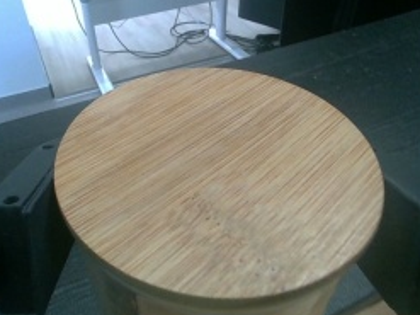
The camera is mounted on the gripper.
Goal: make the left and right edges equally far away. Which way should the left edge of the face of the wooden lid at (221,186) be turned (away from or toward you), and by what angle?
turn it away from me by 8 deg

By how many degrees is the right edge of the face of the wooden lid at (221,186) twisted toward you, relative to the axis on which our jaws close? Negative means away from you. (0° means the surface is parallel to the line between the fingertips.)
0

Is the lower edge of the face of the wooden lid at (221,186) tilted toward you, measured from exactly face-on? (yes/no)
yes

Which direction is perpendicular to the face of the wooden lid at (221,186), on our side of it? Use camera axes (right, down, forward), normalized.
(0.08, -0.70, -0.71)

